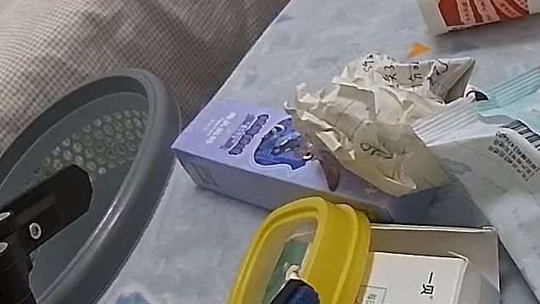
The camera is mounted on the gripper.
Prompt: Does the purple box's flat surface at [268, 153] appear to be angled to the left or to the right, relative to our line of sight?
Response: Left

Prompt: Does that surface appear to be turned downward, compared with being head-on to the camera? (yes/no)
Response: No

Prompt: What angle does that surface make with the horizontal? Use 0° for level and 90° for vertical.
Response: 1 degree

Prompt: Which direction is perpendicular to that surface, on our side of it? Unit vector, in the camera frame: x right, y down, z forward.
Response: (-0.42, -0.69, -0.59)

